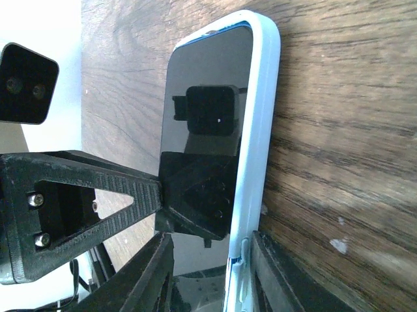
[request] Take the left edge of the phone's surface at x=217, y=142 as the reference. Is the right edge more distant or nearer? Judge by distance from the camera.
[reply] Nearer.
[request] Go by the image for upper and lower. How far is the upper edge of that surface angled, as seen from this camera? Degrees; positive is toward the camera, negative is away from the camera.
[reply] -3
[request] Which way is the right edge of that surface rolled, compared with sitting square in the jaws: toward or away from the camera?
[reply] Toward the camera.
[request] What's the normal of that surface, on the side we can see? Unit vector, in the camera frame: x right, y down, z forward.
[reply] [-0.83, 0.00, -0.56]
